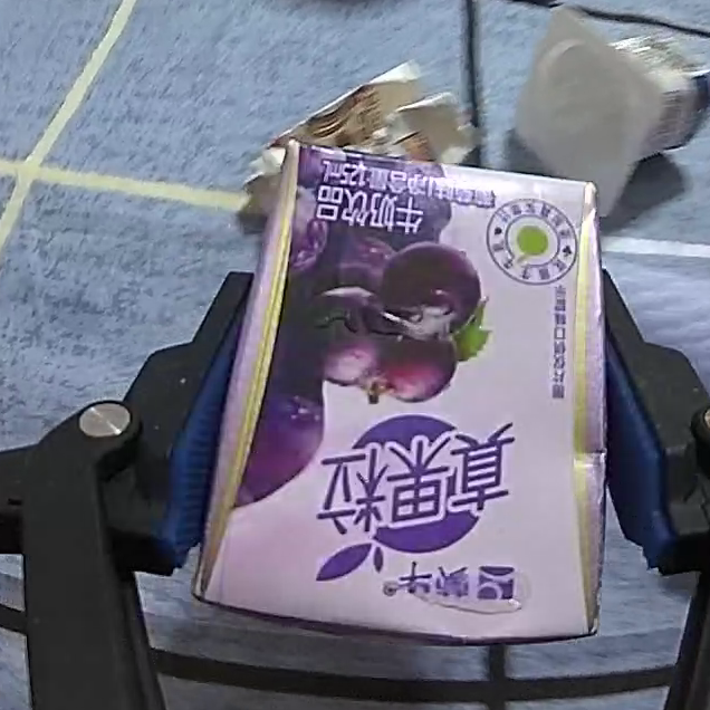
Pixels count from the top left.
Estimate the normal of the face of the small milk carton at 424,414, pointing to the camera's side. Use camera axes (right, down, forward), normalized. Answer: x=0.02, y=-0.24, z=-0.97
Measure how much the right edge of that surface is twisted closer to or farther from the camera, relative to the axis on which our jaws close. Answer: Farther from the camera by 5°
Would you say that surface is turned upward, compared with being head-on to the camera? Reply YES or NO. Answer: YES
